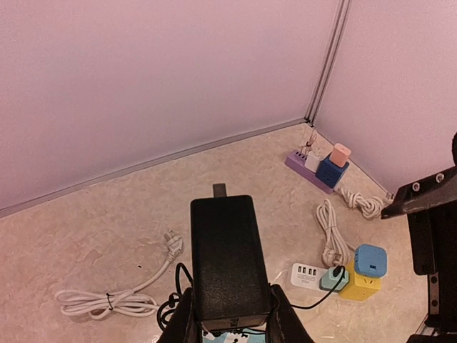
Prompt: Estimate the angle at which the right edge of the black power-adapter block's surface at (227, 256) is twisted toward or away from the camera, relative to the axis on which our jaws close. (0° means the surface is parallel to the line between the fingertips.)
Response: 0 deg

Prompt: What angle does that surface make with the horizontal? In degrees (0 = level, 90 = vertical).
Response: 10 deg

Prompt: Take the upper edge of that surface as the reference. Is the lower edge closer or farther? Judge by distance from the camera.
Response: closer

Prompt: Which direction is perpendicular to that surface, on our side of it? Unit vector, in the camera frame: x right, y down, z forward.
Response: x=-0.02, y=-0.64, z=-0.77

